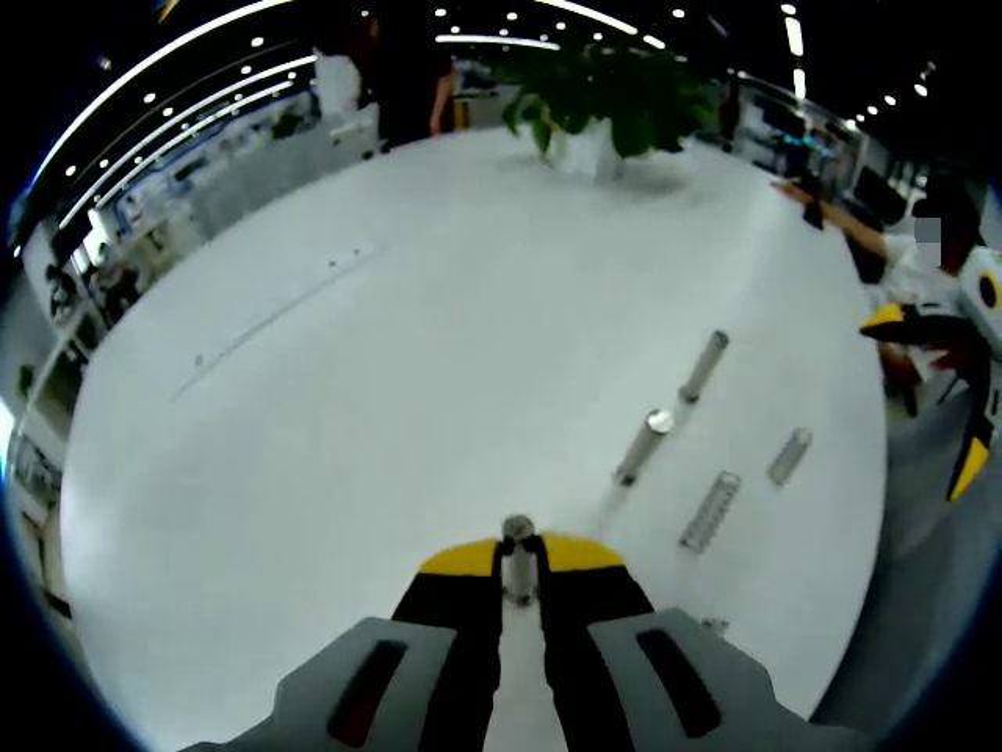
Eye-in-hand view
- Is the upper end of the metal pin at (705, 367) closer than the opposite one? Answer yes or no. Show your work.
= Ends: upper (723, 332); lower (685, 401)
Axis, lower to upper (right, down, forward): (-0.06, -0.64, -0.76)
Result: Yes.
